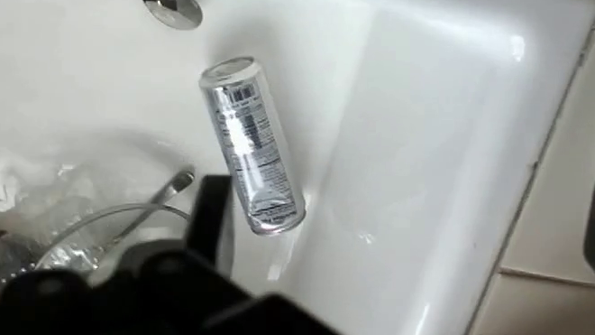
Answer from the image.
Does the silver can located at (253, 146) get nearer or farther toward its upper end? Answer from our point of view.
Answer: Nearer
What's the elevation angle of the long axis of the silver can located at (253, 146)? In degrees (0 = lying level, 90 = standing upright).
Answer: 4°
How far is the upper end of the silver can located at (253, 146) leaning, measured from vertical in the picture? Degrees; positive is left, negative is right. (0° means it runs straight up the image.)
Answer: 19
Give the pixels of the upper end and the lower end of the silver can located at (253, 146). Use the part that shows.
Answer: (224, 61) and (283, 231)
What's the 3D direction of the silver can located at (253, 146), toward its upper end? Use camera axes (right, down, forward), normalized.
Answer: x=-0.28, y=-0.86, z=-0.44
